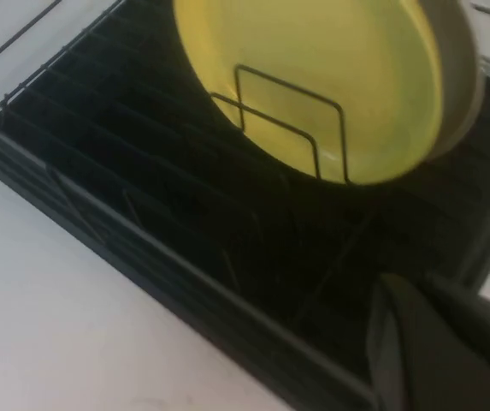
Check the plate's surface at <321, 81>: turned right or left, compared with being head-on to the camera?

Left

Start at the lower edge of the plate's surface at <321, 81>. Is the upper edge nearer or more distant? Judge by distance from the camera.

Nearer

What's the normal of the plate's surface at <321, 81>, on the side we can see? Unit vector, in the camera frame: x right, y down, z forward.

(-0.62, 0.64, -0.46)

